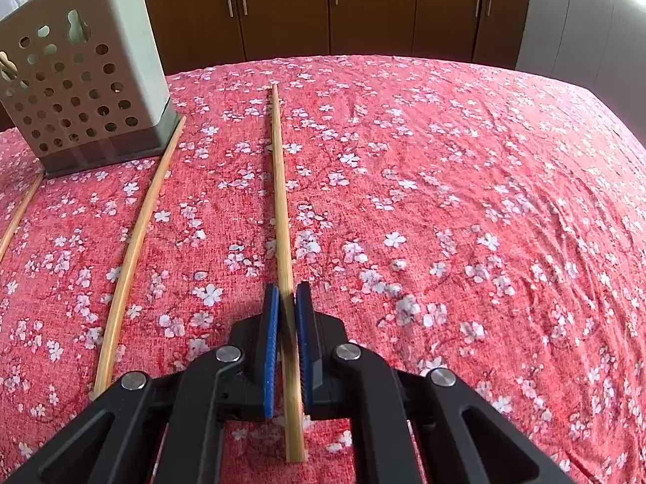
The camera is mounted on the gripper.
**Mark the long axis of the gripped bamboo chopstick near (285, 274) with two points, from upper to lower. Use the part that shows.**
(274, 83) and (297, 462)

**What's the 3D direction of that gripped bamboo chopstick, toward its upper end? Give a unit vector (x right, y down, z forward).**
x=-0.13, y=-0.81, z=0.58

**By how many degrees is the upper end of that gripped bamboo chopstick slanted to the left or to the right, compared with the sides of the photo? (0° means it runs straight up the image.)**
Left by 3°

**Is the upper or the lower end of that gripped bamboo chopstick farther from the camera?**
Upper

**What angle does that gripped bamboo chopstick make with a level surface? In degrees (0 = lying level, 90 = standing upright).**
0°

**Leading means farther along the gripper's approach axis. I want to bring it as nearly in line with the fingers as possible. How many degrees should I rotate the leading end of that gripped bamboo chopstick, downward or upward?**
Turn it down by 35°

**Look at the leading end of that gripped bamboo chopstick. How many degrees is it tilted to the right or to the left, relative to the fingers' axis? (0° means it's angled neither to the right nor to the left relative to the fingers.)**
Left by 4°

